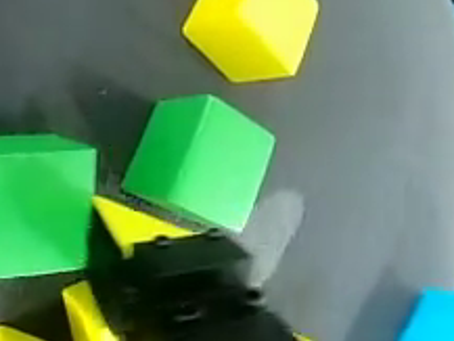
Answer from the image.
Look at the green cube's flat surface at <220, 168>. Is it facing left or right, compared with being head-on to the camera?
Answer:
right
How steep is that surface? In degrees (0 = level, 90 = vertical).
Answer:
0°
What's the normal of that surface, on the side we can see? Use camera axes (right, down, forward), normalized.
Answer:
x=0.63, y=0.10, z=-0.77
